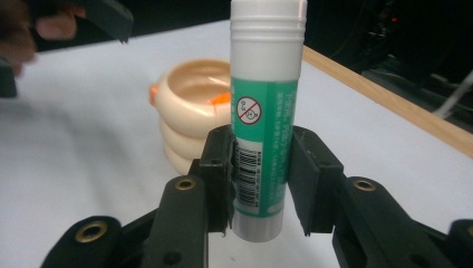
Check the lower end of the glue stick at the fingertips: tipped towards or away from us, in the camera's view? Away.
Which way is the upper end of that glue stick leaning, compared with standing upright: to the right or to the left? Left.
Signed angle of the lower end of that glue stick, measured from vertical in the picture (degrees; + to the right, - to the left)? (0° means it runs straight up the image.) -3
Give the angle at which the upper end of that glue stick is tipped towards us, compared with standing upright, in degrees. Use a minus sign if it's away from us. -22
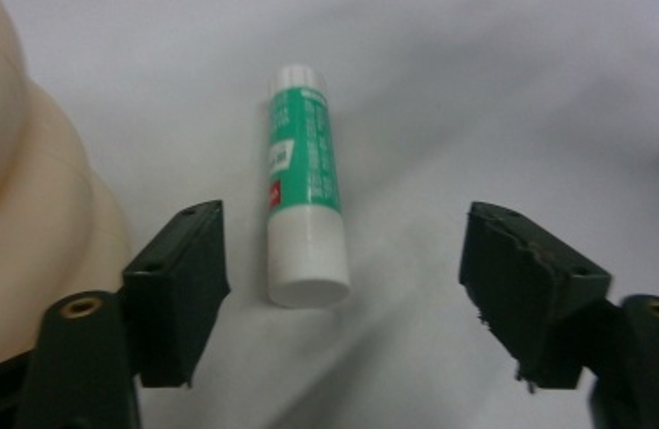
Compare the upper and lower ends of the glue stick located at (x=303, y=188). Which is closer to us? Lower.
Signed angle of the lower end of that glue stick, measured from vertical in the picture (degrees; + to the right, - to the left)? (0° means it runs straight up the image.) 3
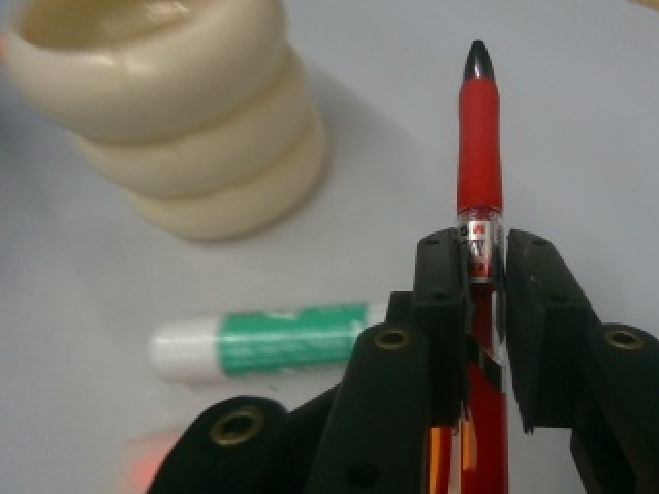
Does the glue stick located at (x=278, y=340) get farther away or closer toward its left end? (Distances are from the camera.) Farther away.
